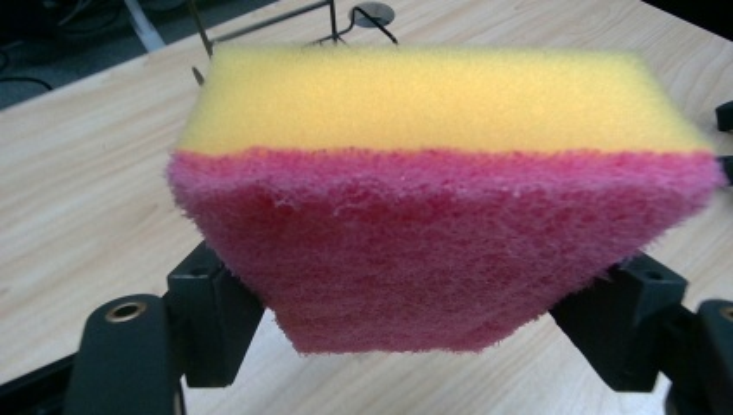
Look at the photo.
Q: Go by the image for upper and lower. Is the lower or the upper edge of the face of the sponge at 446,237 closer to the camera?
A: the upper edge
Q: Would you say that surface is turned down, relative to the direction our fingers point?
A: yes
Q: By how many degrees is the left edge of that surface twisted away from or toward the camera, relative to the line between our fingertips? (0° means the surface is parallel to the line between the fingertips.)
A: toward the camera by 1°
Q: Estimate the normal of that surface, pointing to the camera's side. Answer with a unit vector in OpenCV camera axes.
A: x=0.02, y=0.86, z=-0.50
